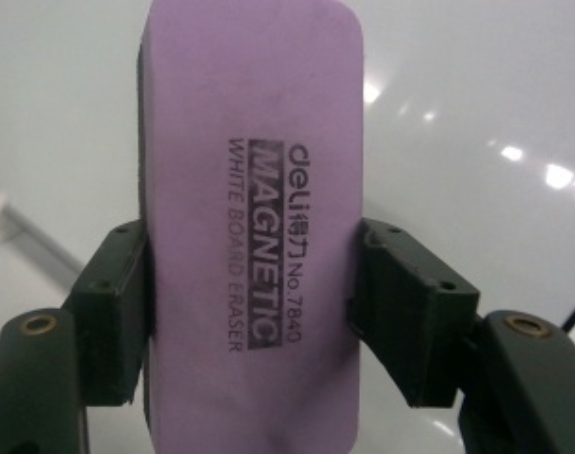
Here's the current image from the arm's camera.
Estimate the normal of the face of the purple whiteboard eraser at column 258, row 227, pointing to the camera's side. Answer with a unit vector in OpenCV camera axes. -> [0.33, 0.07, -0.94]
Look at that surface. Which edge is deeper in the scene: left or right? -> Right
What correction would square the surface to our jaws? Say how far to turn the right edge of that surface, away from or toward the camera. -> Turn it 9 degrees toward the camera
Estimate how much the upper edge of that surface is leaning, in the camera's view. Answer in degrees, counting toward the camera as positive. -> 4
